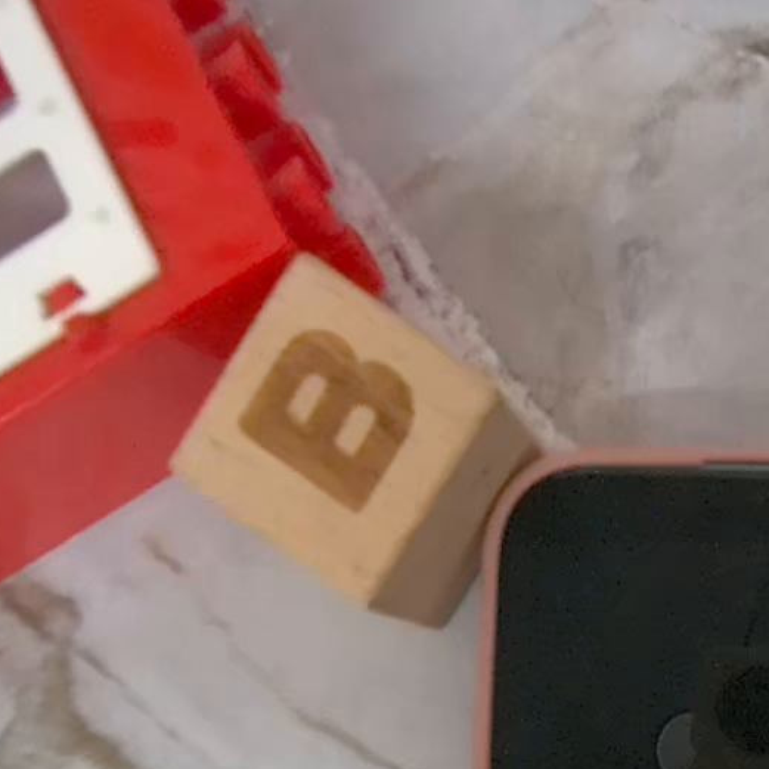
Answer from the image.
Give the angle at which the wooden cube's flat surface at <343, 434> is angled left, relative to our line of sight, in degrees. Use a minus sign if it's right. 22
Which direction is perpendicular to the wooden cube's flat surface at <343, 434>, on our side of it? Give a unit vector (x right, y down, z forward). (-0.33, -0.28, -0.90)
